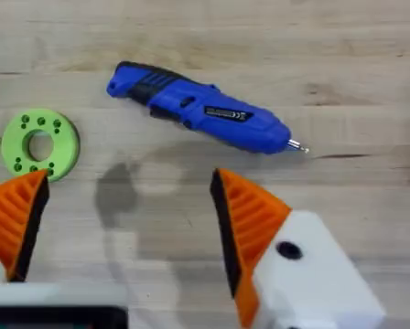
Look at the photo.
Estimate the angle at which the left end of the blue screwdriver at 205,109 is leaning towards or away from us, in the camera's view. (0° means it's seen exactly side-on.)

towards by 2 degrees

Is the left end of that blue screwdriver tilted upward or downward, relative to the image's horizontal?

up

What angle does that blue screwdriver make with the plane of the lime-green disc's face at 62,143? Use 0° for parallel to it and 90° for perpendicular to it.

2 degrees

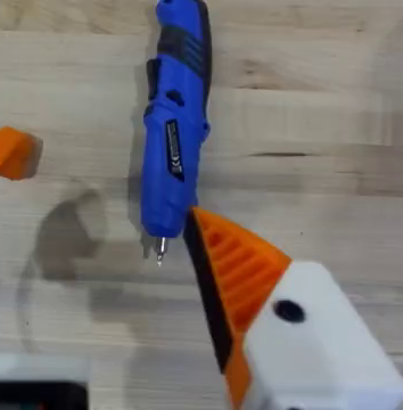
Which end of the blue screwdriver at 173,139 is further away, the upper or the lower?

upper

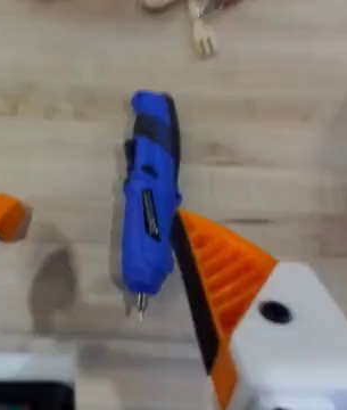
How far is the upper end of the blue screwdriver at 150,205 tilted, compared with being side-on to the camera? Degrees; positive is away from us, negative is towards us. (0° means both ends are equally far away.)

18

